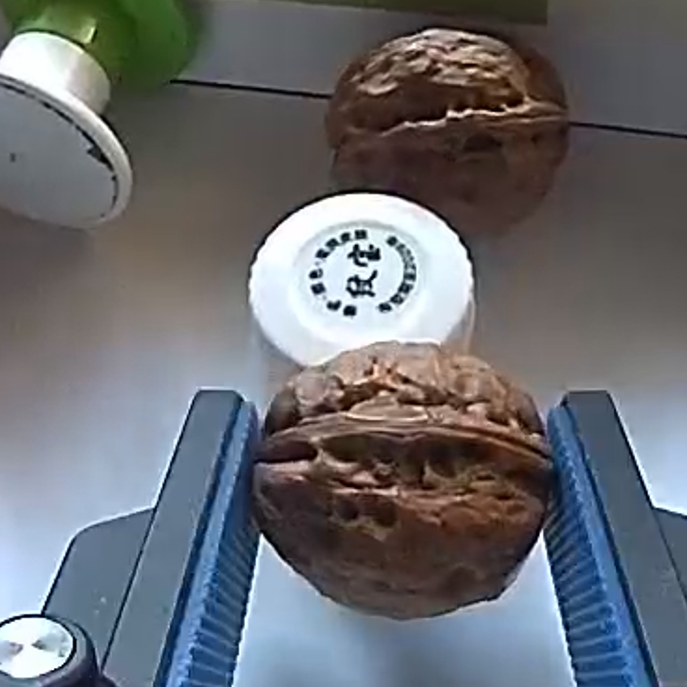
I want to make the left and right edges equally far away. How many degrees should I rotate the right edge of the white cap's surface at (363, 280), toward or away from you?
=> Turn it 7° away from me.
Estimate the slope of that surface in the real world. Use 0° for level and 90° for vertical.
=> 6°.
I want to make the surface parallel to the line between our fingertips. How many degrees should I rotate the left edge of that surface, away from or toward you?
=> Turn it 5° toward me.
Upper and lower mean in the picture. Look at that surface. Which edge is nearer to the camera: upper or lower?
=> Lower.
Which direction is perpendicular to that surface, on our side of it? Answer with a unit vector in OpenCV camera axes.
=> x=-0.12, y=-0.42, z=-0.90
